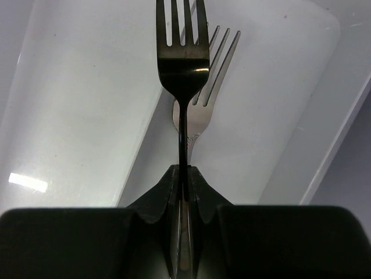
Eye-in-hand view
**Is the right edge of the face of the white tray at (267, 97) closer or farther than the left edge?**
Farther.

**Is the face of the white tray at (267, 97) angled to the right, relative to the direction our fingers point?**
Yes.

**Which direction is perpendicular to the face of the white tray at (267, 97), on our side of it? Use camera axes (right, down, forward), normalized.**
(0.15, 0.25, -0.96)

